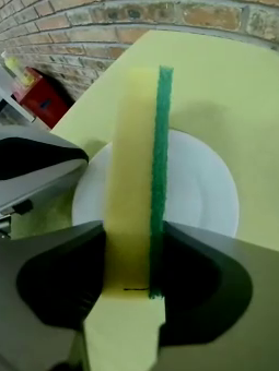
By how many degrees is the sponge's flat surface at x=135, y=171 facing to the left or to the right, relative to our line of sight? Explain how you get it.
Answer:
Normal (right, down, forward): [0.00, -0.18, -0.98]
Result: left by 1 degree
